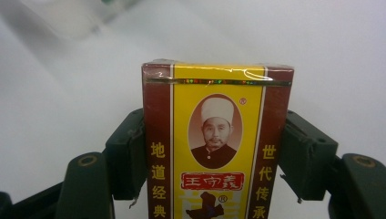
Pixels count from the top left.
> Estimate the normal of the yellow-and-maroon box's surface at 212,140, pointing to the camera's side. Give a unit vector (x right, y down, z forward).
(0.02, 0.25, -0.97)
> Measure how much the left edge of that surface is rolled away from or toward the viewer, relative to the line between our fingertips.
1° toward the viewer
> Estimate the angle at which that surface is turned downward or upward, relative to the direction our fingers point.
3° upward
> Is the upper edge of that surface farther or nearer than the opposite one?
Nearer
